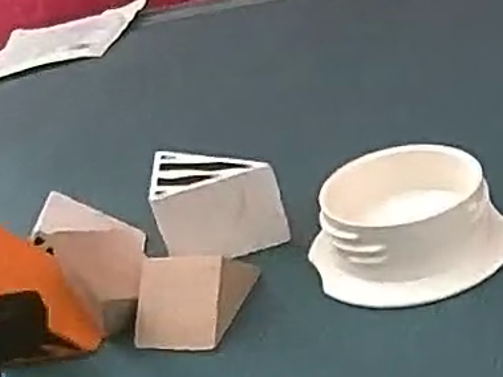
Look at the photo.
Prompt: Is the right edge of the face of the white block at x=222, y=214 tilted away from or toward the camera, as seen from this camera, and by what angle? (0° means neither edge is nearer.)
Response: 1° away

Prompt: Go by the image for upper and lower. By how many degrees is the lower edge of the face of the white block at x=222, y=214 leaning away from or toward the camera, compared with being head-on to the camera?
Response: 26° away

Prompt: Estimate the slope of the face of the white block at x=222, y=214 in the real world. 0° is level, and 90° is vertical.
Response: 89°

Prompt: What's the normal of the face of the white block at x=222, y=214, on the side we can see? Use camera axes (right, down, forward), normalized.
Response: [0.04, 0.42, -0.91]

